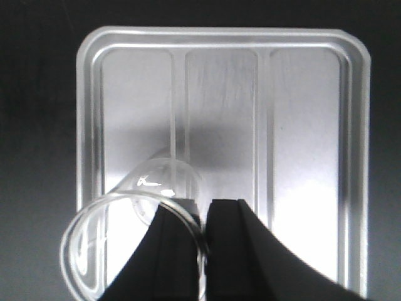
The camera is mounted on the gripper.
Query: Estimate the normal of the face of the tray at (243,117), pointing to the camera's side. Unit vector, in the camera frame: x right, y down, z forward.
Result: [0.03, 0.05, -1.00]
